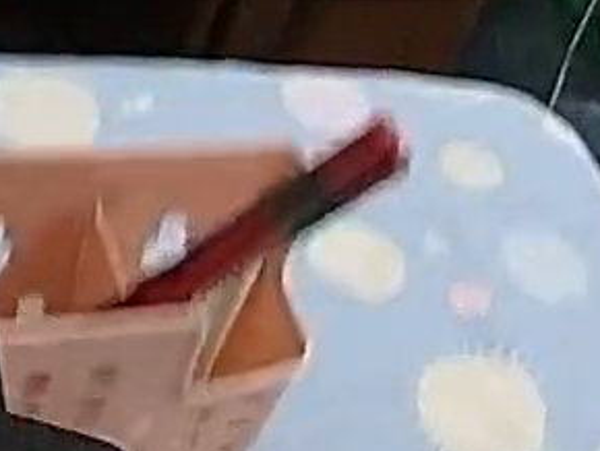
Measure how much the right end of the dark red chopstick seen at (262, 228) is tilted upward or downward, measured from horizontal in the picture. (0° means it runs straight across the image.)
32 degrees up
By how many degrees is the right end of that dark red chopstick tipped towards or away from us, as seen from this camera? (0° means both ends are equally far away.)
33 degrees towards
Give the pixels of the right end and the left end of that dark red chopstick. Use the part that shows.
(401, 138) and (120, 315)
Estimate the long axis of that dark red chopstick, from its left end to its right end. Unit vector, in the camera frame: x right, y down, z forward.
(0.73, -0.45, -0.51)
